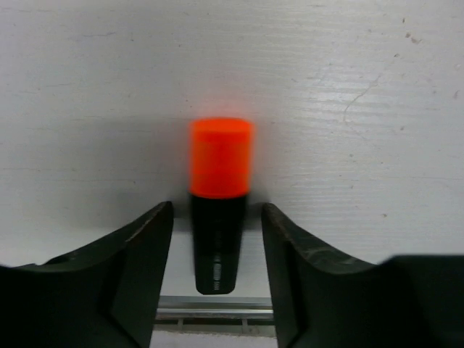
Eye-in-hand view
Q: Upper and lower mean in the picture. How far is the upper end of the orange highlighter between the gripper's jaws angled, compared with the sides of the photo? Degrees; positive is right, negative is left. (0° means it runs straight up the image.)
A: 3
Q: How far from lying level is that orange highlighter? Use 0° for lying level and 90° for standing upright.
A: 4°
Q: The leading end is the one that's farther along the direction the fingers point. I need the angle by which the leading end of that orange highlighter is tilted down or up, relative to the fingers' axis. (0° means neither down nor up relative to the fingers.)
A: up by 66°
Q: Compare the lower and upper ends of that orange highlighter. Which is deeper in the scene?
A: lower
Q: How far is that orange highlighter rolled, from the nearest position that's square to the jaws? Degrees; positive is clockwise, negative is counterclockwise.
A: 4
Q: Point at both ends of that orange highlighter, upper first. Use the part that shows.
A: (224,117) and (214,294)
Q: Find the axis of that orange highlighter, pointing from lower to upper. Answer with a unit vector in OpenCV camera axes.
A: [0.07, -0.89, -0.44]
